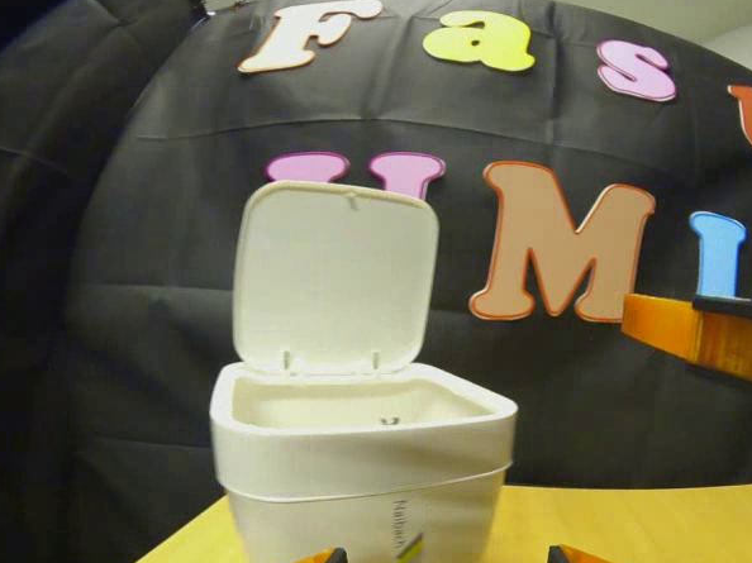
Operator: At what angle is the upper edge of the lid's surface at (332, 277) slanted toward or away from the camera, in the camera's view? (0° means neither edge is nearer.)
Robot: 3° toward the camera
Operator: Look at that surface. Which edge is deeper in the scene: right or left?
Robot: the right edge
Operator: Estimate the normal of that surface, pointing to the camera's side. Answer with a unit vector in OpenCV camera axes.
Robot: [0.32, 0.06, -0.94]
